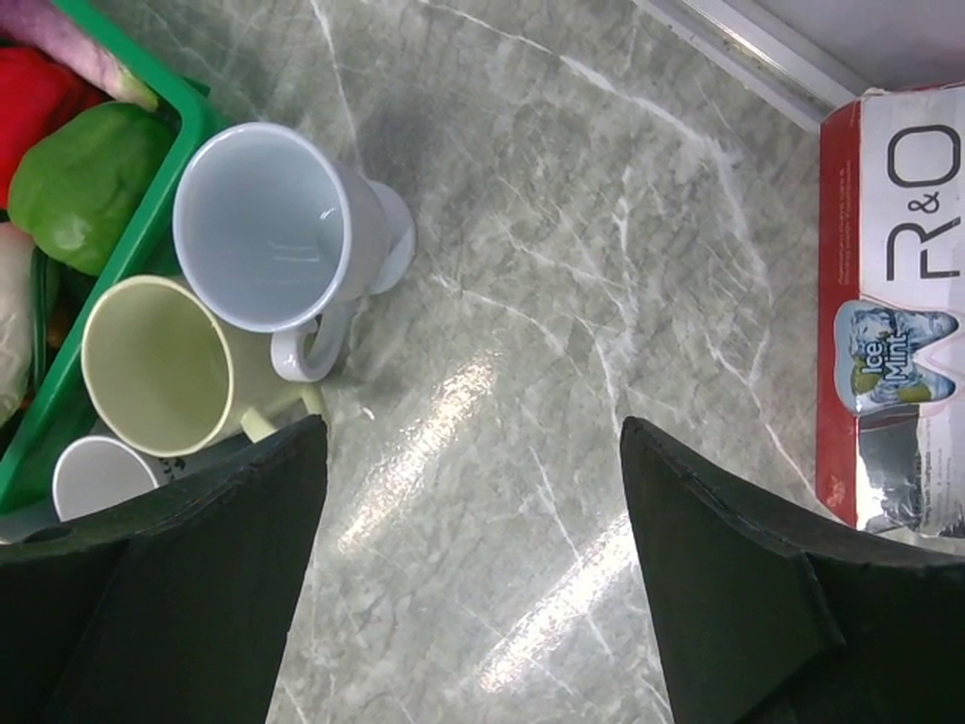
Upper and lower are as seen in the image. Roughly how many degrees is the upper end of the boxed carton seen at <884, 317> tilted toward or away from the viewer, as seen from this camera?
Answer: 5° toward
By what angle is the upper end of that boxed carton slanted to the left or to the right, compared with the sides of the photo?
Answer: 1° right
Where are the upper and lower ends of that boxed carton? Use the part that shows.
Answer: <885, 90> and <881, 535>
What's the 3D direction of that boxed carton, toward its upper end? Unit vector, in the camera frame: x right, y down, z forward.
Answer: [-0.07, -0.99, -0.12]
